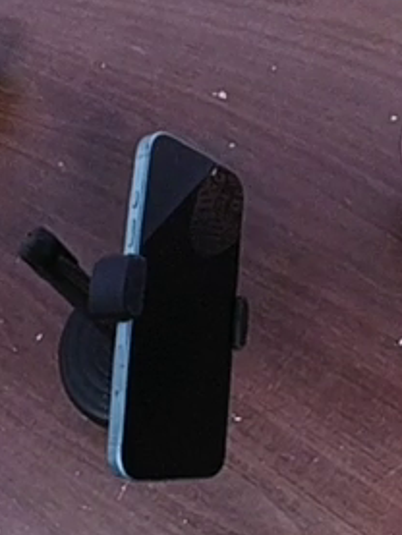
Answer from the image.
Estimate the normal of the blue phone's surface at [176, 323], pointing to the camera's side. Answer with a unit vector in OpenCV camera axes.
x=0.78, y=-0.08, z=-0.62
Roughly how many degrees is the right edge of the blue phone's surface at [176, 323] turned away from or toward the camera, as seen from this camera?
49° away from the camera.
